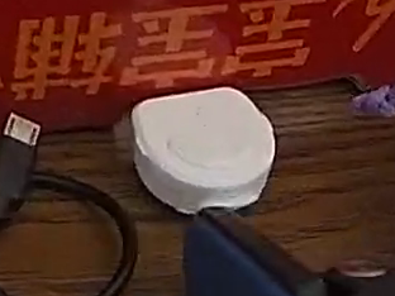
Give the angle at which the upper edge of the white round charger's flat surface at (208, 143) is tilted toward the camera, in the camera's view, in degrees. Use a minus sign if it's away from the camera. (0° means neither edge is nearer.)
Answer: -43
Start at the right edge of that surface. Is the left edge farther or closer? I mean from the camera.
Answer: Closer.
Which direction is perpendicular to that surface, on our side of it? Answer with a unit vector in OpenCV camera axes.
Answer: x=0.21, y=-0.66, z=-0.72
